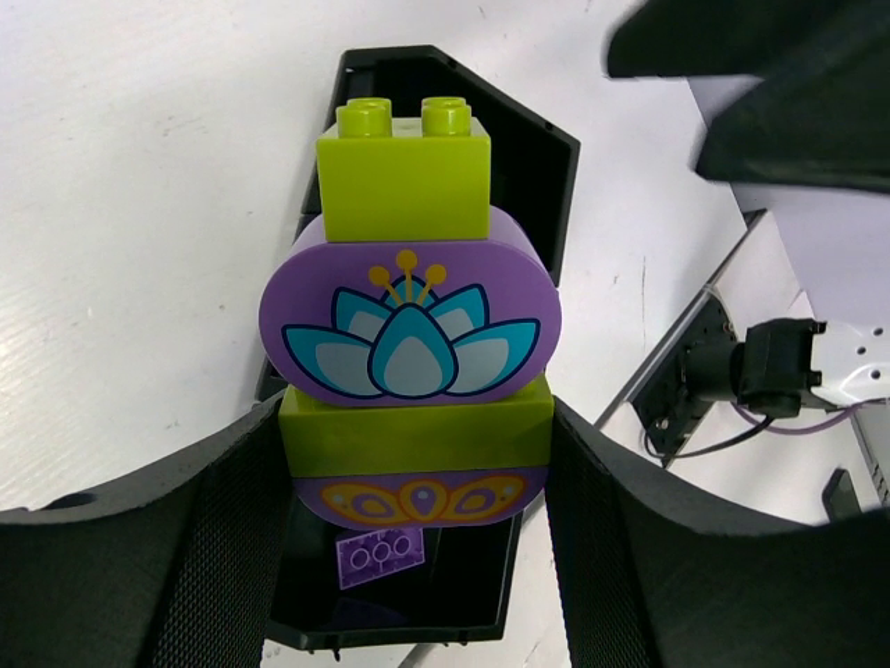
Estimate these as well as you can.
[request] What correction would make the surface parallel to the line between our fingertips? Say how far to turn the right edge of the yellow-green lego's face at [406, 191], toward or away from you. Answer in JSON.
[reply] {"turn": "toward", "degrees": 3}
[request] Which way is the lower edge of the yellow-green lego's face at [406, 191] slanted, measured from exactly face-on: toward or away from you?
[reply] Away.
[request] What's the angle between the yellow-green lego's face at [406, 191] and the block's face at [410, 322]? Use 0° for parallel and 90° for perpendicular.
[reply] 1 degree.
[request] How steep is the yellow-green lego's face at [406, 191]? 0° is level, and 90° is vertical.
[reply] 42 degrees.
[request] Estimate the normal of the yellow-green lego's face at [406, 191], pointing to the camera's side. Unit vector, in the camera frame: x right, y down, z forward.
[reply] x=0.05, y=0.44, z=-0.90
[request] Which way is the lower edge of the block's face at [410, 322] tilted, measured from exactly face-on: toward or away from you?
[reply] Away.
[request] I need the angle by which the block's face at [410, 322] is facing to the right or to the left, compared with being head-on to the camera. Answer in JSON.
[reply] {"direction": "none", "degrees": 0}
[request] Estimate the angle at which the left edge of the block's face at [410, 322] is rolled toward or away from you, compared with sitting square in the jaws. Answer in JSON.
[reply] {"direction": "toward", "degrees": 4}
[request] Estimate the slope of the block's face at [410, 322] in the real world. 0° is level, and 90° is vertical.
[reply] 42 degrees.
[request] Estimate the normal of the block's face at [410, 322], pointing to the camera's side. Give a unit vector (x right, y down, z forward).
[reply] x=0.05, y=0.46, z=-0.89
